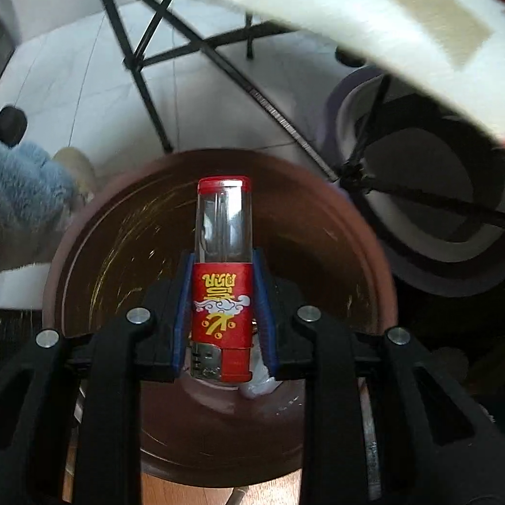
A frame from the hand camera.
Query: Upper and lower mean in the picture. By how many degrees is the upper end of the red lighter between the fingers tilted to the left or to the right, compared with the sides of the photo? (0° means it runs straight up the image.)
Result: 1 degree right
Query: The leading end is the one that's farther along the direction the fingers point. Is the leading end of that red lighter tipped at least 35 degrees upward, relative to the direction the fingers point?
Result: Yes
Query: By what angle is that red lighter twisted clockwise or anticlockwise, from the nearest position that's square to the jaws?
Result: 1 degree clockwise
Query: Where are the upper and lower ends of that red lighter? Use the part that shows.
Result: x=224, y=176 and x=220, y=382
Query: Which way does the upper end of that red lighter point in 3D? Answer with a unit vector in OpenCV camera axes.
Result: (-0.01, -0.99, 0.16)
